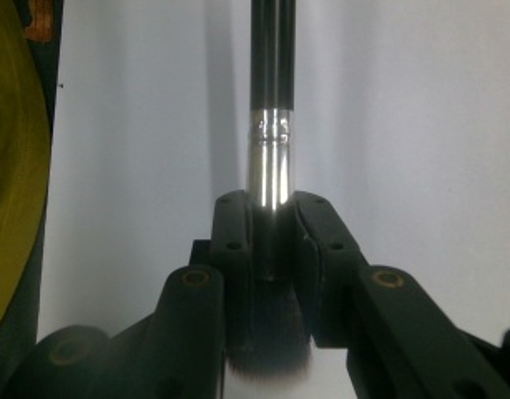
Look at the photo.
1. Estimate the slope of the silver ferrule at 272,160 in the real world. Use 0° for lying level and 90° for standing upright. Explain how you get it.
Ends: lower 272,210; upper 272,108
Axis, upper to lower (right, down, forward): (0.01, 0.97, 0.26)
Up: (-0.01, -0.11, -0.99)
Result: 22 degrees
